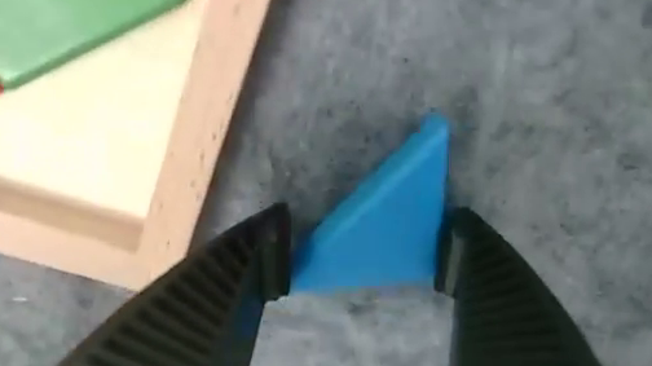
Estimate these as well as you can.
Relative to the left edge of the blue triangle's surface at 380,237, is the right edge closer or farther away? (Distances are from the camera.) Farther away
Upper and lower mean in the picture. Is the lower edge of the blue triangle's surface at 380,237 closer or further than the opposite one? Further
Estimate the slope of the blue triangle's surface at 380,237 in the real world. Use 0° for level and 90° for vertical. 3 degrees
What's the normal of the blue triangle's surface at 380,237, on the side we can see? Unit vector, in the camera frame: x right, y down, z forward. (0.07, 0.49, -0.87)
